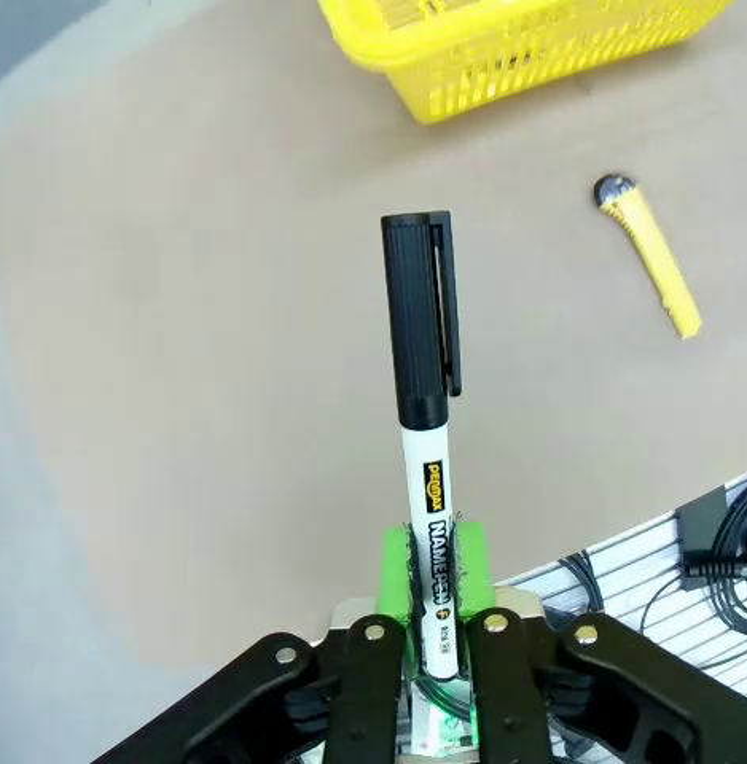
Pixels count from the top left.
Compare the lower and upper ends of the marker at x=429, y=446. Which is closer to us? Upper
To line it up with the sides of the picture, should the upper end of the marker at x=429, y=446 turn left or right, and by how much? Turn it right by 4°
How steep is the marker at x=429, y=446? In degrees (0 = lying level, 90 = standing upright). 14°
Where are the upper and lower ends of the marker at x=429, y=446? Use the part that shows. x=413, y=213 and x=442, y=679
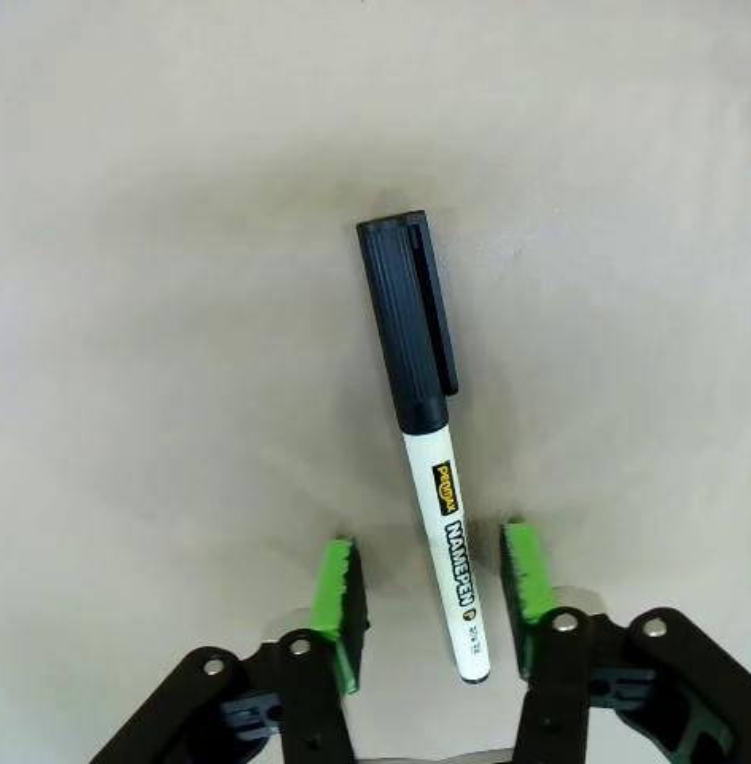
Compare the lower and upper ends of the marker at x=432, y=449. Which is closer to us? Upper
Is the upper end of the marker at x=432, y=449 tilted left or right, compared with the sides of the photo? Left
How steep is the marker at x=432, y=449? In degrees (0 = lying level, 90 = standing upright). 1°
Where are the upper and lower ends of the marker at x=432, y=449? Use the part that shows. x=390, y=216 and x=470, y=683
